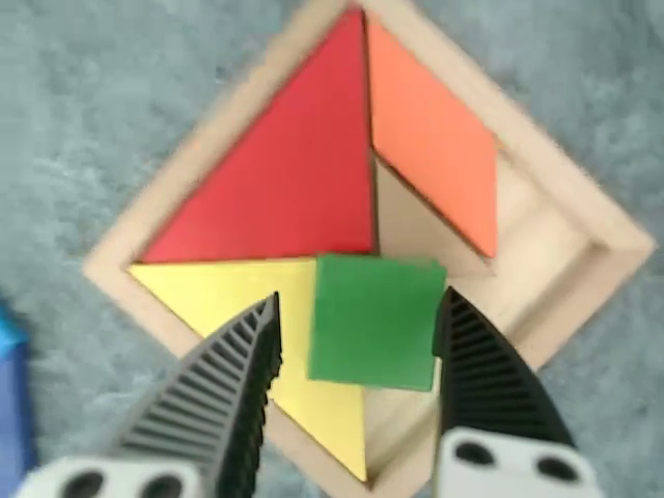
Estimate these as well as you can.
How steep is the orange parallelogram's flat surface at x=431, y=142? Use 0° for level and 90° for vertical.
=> 1 deg
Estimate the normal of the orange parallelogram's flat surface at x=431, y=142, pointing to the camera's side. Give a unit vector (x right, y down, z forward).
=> x=-0.02, y=0.10, z=-0.99
